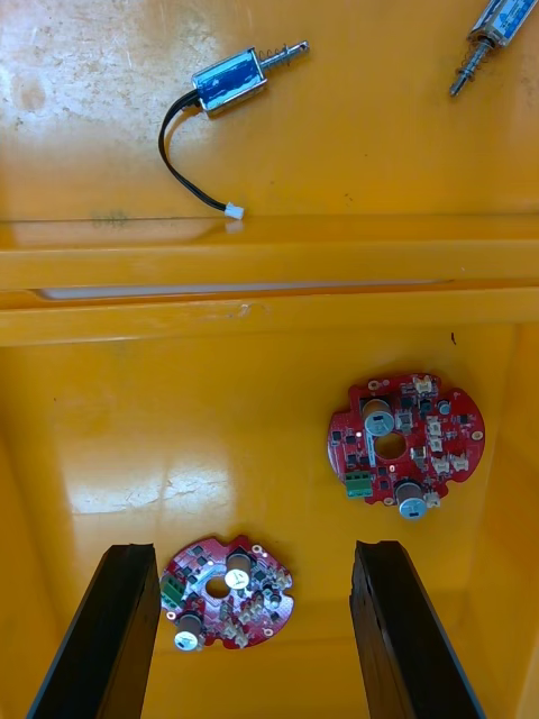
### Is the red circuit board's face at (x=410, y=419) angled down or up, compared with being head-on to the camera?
Down

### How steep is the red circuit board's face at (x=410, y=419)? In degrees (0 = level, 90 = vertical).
8°

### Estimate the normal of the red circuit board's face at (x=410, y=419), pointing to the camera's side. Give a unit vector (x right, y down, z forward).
[-0.07, 0.41, -0.91]

